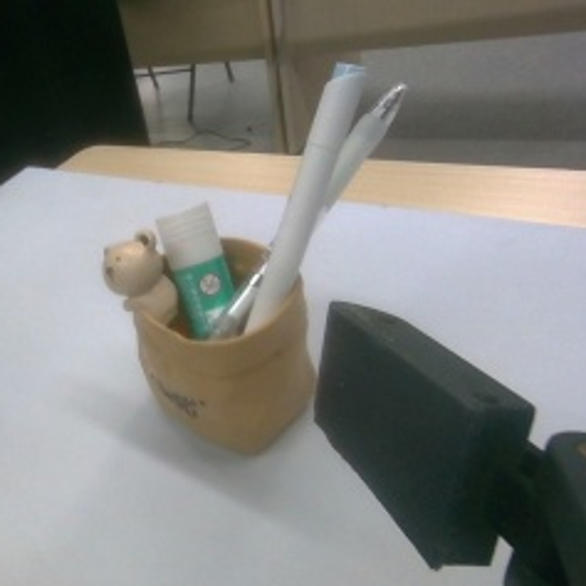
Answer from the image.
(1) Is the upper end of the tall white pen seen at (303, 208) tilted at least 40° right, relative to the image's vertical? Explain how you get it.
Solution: Ends: upper (353, 66); lower (257, 334)
Result: nope
